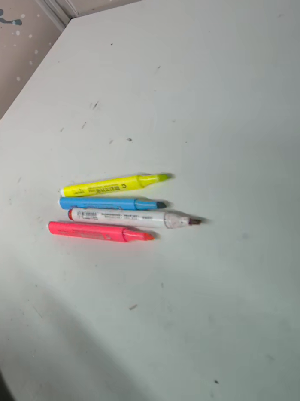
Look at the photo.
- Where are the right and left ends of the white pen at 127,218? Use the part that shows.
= 200,222 and 68,214
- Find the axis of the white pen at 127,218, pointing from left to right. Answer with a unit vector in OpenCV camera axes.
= [0.93, -0.05, -0.37]
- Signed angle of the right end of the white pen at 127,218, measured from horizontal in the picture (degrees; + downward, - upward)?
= 3
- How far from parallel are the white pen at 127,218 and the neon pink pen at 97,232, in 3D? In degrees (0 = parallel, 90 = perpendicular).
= 2 deg
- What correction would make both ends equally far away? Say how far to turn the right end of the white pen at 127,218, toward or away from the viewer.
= Turn it 25 deg away from the viewer
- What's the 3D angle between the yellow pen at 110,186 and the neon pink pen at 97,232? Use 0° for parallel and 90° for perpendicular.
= 8 deg
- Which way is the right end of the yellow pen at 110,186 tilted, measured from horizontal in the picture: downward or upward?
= Upward
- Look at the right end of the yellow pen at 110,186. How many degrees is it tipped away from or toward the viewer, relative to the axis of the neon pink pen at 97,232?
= 5 deg away from the viewer
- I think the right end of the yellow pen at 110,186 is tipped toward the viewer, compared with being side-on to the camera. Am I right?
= Yep
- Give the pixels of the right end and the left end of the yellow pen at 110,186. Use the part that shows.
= 168,177 and 60,193
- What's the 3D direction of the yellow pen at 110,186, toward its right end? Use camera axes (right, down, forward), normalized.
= [0.93, -0.16, -0.32]
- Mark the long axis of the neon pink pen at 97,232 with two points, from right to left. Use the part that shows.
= 154,237 and 48,227
